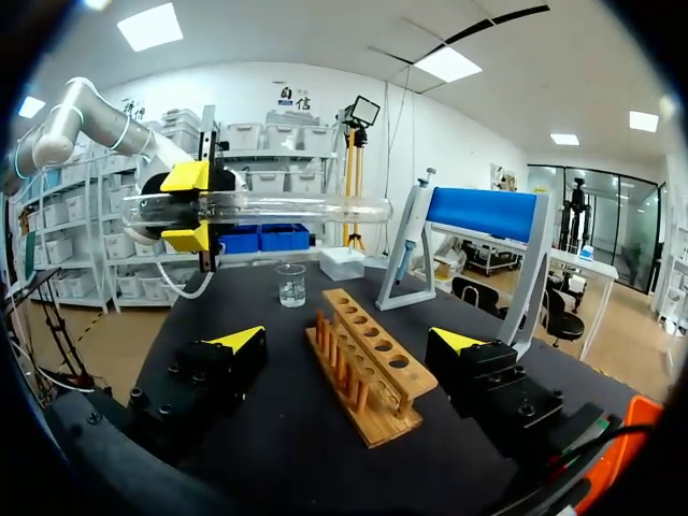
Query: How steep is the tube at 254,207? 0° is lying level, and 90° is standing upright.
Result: 3 degrees
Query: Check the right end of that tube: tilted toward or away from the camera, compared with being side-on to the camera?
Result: away
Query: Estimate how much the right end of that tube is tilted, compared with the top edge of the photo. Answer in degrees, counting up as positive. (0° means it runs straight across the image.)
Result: 1
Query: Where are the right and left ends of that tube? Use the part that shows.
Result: 391,212 and 121,215
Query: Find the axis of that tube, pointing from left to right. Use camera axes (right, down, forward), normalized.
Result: x=0.88, y=-0.06, z=0.47
